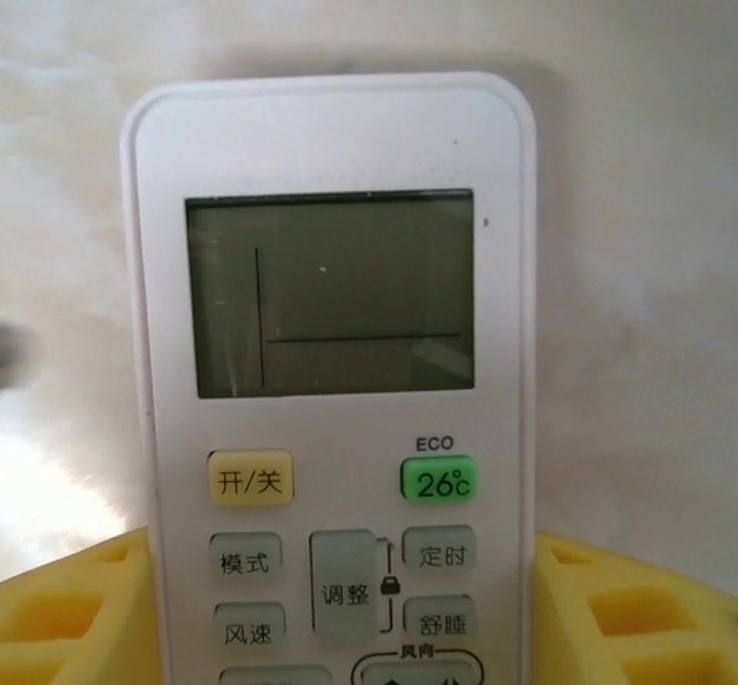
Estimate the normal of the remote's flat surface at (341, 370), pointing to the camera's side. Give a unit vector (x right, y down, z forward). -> x=0.07, y=0.09, z=-0.99
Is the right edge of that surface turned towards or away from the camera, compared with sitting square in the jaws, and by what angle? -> Towards by 1°
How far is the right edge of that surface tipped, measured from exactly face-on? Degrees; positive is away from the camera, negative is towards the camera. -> 1
